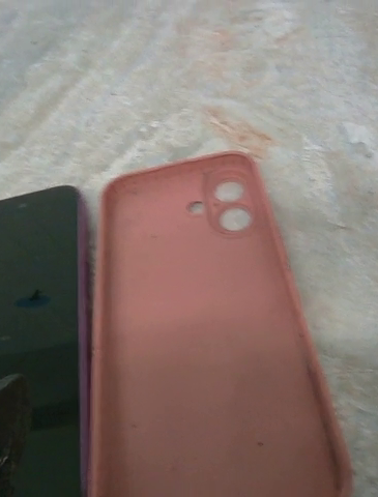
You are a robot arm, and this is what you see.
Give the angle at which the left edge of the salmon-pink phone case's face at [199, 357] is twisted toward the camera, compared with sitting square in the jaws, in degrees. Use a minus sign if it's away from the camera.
-4
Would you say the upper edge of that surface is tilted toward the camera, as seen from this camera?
no
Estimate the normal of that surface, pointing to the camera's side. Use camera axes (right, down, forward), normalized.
[-0.15, -0.59, -0.79]
